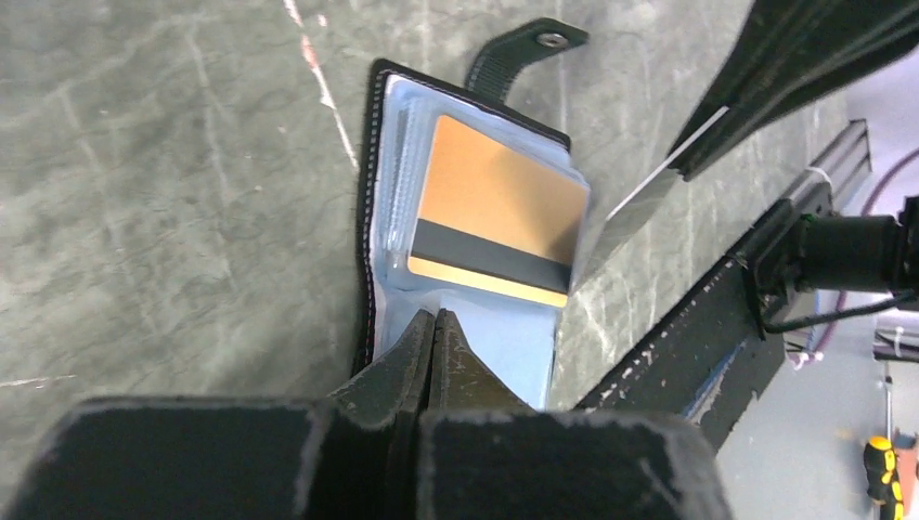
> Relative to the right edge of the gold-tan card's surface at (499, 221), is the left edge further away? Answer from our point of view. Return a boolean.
False
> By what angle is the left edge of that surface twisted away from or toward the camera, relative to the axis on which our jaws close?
Toward the camera by 37°.
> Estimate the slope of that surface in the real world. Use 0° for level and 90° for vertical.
3°.
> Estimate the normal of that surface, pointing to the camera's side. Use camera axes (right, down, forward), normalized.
[0.61, 0.06, -0.79]
